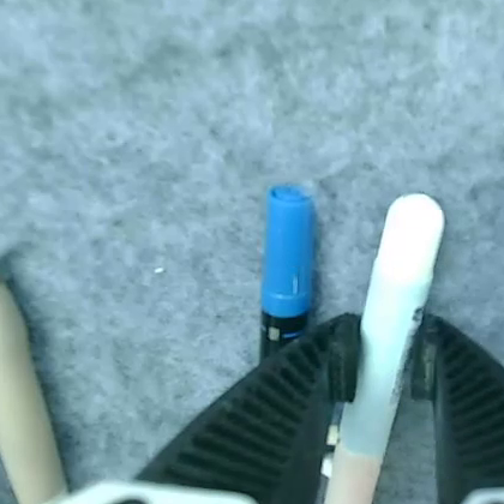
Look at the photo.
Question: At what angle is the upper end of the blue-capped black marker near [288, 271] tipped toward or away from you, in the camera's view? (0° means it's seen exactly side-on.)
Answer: toward me by 28 degrees

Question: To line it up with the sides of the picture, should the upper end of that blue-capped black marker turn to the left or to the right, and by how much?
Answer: turn it to the left by 4 degrees

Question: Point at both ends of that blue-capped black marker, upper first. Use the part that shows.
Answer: [294, 186] and [281, 358]

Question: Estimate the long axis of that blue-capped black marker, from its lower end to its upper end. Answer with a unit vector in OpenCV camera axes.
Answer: [0.04, -0.90, -0.43]

